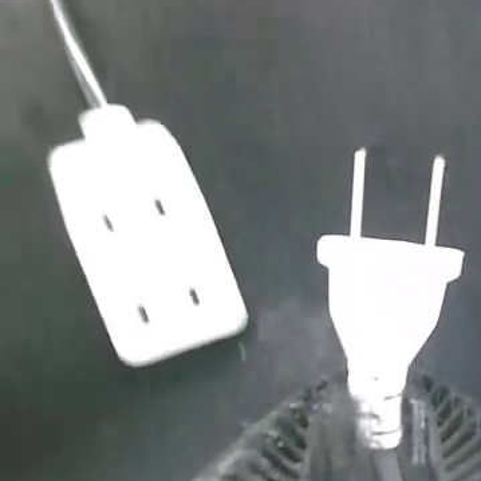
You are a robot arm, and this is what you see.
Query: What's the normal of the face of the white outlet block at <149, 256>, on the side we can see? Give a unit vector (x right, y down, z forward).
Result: (-0.02, -0.09, -1.00)
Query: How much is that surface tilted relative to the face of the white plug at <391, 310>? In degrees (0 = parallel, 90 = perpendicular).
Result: 31 deg
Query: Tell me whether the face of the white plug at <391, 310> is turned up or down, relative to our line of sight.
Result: down
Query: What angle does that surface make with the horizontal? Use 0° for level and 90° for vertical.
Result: 27 deg
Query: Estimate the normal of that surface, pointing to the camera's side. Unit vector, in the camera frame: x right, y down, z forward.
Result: (-0.31, 0.35, -0.89)
